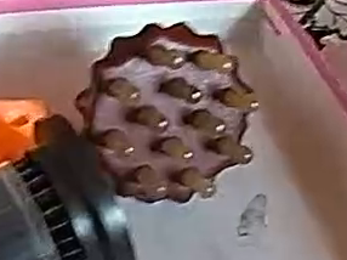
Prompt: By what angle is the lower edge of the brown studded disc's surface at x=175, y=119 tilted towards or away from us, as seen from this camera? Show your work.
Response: Normal (right, down, forward): [0.35, 0.09, -0.93]
Result: Away by 5°

